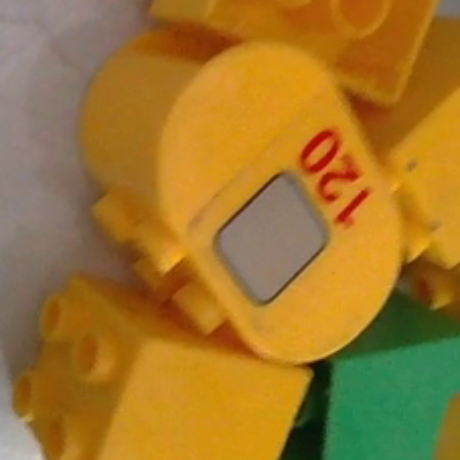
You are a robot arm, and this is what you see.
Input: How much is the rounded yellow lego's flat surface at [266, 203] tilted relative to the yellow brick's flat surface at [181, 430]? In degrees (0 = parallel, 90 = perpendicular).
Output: 1 degree
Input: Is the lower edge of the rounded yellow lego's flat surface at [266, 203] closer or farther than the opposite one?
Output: farther
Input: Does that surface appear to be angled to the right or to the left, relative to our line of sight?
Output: right
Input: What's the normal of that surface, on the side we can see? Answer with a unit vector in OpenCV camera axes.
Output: x=0.54, y=0.29, z=-0.79
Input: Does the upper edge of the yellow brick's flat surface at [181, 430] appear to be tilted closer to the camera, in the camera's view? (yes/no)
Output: yes
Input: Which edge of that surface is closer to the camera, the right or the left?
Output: left
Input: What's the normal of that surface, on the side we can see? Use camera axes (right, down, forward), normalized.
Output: x=0.55, y=0.30, z=-0.78
